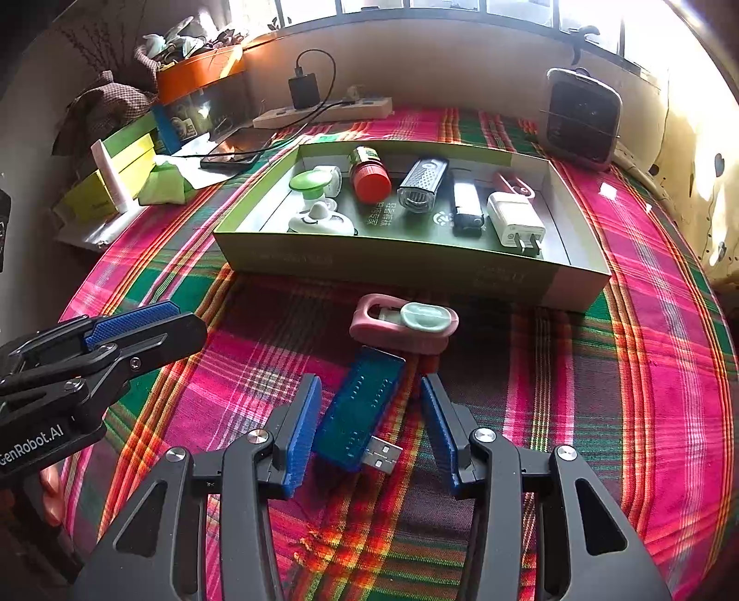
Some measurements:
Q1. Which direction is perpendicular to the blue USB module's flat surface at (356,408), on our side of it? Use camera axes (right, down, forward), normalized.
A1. (-0.06, -0.58, -0.81)

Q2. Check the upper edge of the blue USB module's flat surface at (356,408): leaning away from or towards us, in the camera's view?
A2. away

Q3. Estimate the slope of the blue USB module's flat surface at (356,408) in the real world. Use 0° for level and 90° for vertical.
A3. 4 degrees

